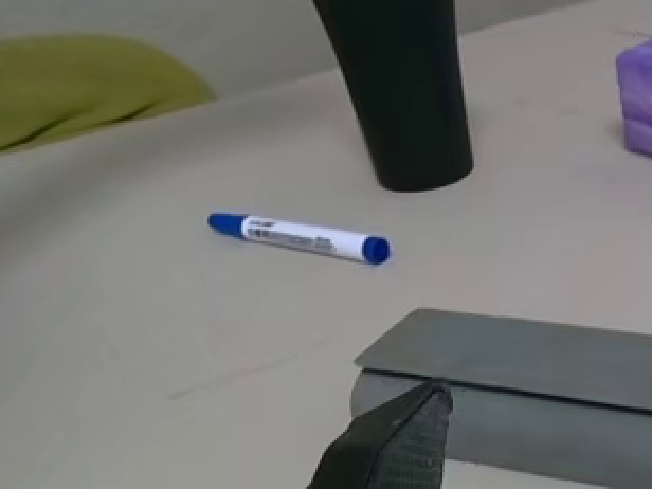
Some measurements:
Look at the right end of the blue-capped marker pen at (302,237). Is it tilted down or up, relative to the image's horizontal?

down

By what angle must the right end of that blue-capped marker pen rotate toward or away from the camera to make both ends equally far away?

turn it 47° away from the camera

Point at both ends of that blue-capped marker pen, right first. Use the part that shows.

(390,253) and (208,220)

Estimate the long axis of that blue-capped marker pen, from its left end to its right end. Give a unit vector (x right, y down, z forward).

x=0.70, y=0.12, z=-0.71

